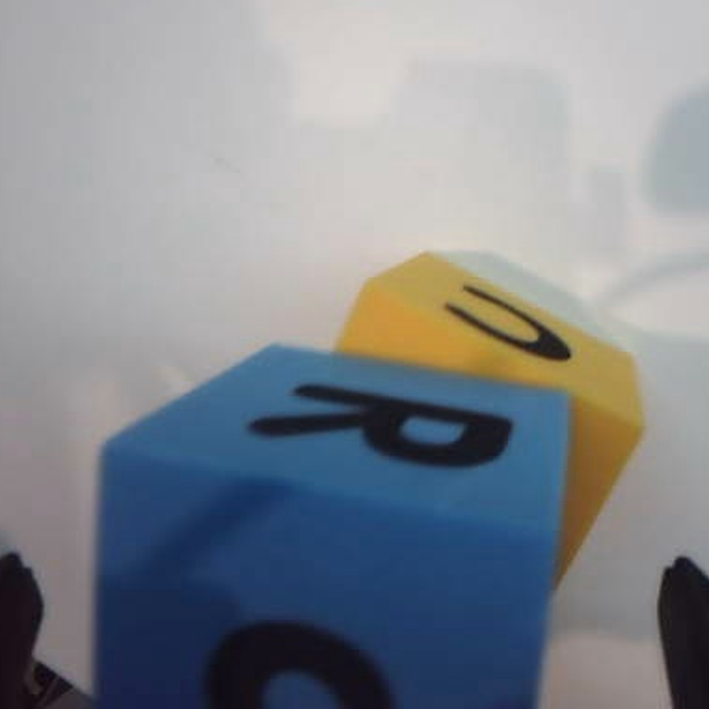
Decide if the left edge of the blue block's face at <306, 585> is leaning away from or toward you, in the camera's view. away from me
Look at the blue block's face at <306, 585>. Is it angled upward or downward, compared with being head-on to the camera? downward
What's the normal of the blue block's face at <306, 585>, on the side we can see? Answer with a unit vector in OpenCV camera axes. [-0.28, 0.21, -0.94]
